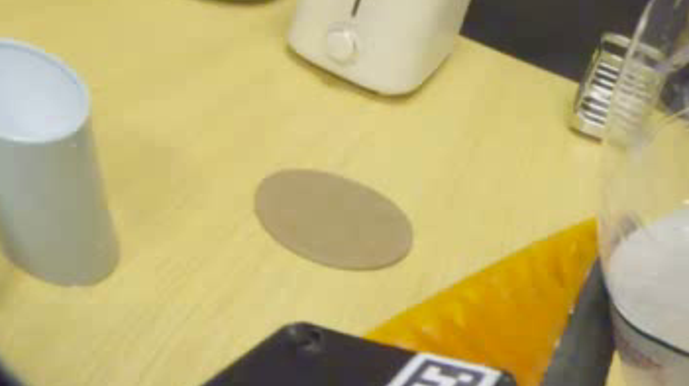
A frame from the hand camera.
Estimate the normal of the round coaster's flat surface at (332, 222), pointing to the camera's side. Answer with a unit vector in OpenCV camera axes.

(0.19, -0.71, -0.68)

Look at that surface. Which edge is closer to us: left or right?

The left edge

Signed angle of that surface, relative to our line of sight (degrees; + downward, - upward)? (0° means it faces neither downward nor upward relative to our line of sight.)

-43

